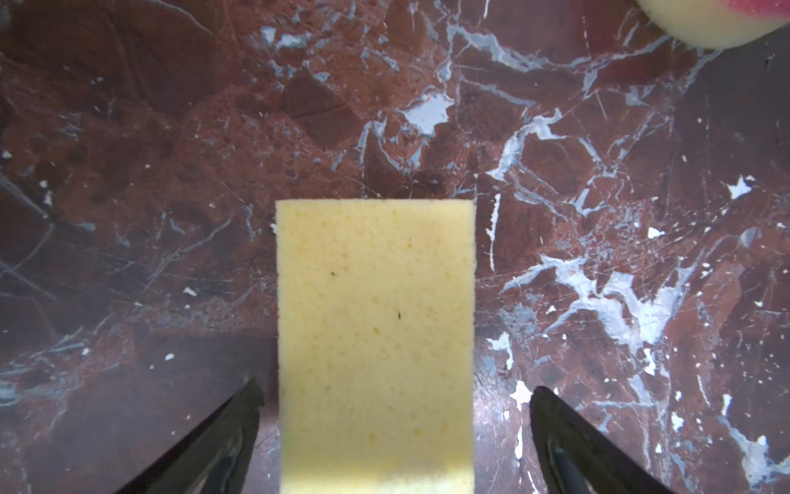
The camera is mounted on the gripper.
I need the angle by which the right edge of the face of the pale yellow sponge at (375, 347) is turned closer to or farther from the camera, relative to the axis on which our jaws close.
farther by 5°
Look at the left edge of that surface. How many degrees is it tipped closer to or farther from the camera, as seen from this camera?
closer by 2°
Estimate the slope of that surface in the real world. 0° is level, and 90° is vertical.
1°
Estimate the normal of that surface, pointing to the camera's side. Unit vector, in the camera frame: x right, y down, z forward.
[0.10, 0.01, -0.99]
